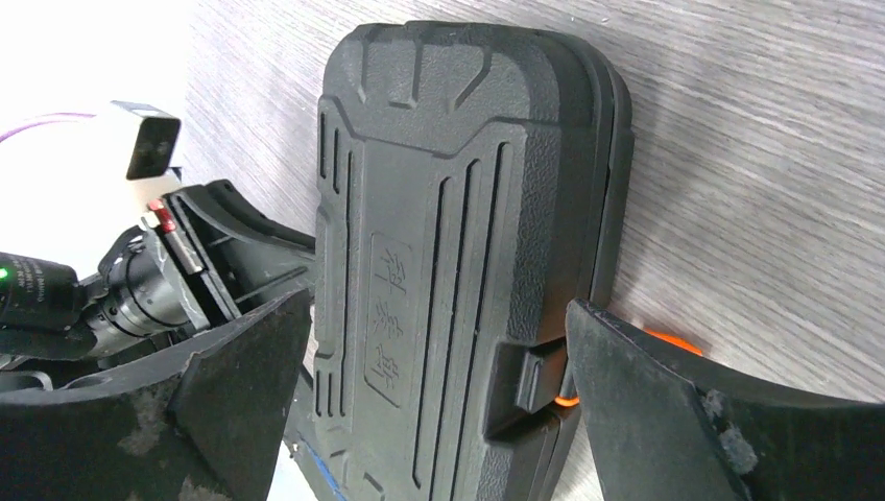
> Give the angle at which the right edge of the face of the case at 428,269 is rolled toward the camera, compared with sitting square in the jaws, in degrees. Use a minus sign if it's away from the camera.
43
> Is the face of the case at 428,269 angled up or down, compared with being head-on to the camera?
down
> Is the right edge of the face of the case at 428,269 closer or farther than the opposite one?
closer
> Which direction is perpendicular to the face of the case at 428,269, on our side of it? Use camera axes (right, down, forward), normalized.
x=-0.68, y=0.16, z=-0.71
